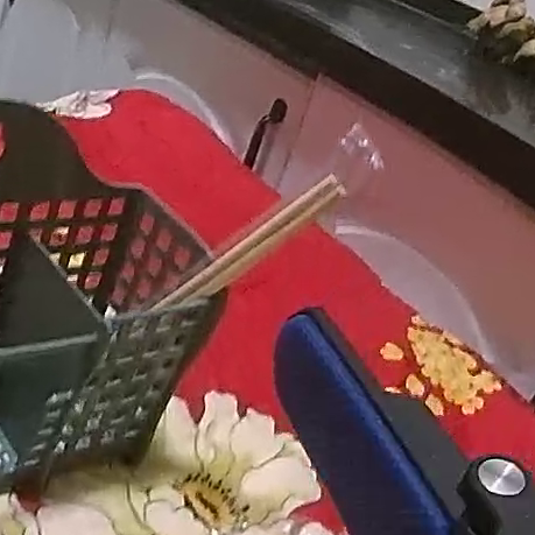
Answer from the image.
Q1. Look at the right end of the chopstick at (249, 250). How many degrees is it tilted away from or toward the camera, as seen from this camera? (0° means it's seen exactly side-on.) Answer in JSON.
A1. {"direction": "toward", "degrees": 23}

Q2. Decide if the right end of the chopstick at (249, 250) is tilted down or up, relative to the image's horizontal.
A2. up

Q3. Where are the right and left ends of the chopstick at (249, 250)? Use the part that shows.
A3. (339, 181) and (155, 315)

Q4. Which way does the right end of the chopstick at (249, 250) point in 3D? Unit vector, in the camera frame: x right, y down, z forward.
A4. x=0.77, y=-0.52, z=-0.38

